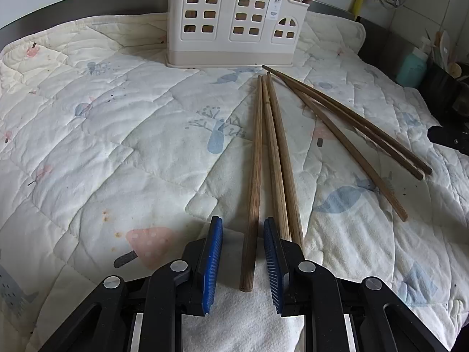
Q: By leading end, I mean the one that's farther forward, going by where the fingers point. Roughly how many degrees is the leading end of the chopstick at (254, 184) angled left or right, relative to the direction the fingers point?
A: right by 6°
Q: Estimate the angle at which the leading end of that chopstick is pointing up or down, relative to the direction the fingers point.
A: up by 32°
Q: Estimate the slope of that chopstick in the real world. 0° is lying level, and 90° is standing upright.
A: 0°
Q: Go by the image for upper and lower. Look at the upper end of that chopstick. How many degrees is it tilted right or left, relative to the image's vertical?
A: right by 4°
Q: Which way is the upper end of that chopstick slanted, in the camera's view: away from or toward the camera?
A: away
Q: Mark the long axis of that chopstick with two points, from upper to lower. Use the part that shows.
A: (260, 75) and (247, 291)
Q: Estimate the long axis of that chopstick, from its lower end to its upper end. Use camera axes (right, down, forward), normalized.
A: (0.11, -0.76, 0.64)
